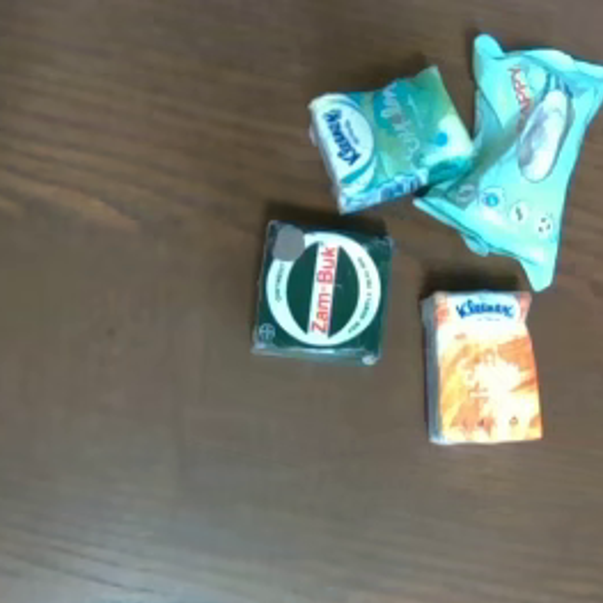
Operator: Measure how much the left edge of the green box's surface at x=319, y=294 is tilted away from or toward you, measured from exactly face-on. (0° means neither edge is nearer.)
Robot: Toward by 6°
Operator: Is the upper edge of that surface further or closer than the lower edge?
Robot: Further
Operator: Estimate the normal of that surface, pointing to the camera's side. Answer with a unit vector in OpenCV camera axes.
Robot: (0.07, -0.20, -0.98)
